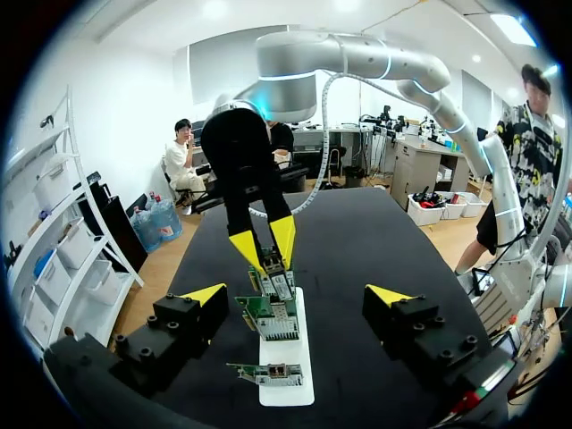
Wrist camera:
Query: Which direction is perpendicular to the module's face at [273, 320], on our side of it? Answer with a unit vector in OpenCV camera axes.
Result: (0.02, 0.47, -0.88)
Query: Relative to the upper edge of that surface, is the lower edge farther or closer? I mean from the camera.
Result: Farther.
